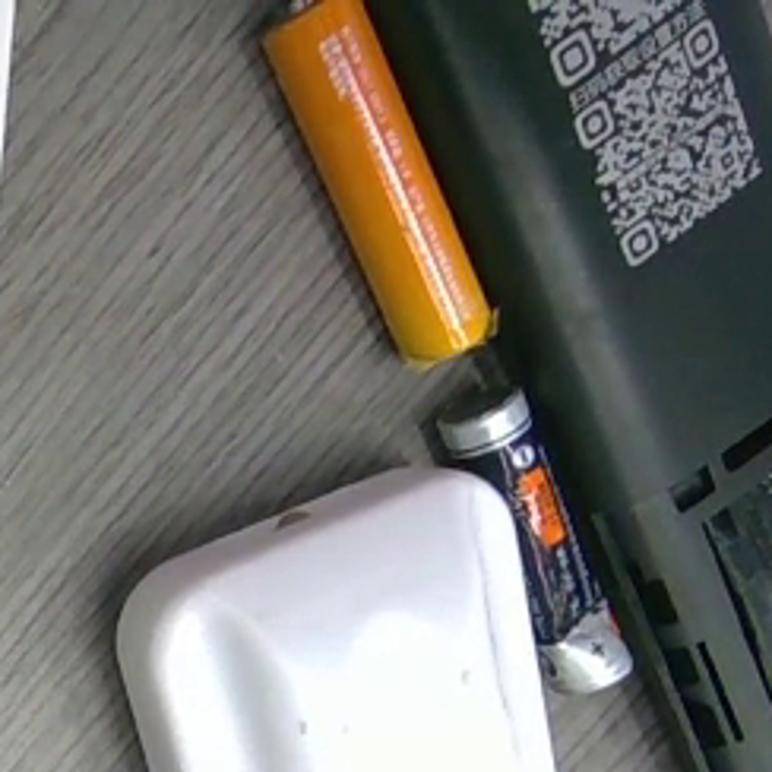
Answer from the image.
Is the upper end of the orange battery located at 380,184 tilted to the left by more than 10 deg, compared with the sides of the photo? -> Yes.
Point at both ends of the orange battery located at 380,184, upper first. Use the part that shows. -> 299,5 and 458,355
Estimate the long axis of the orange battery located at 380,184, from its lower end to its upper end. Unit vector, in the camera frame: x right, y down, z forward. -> [-0.43, -0.87, -0.23]
